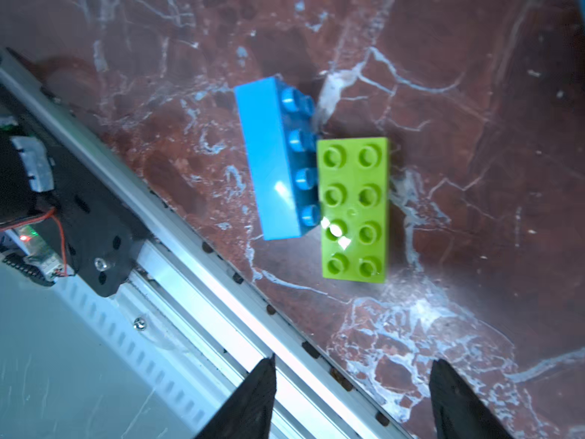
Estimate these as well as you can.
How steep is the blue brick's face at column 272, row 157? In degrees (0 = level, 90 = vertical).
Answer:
2°
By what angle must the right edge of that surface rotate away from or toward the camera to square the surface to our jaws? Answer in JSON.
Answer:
{"turn": "away", "degrees": 14}
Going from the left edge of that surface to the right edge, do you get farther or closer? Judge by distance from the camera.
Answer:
closer
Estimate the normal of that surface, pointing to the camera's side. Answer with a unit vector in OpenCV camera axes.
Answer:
[-0.43, 0.23, -0.87]
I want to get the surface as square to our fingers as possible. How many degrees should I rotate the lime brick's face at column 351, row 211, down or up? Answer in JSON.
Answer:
{"turn": "down", "degrees": 13}
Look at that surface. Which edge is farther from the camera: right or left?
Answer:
left
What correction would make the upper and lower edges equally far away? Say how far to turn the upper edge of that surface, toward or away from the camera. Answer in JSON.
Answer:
{"turn": "away", "degrees": 11}
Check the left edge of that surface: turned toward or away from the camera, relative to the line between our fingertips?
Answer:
away
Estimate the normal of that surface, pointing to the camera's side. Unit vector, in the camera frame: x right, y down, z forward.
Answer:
[-0.41, 0.21, -0.89]
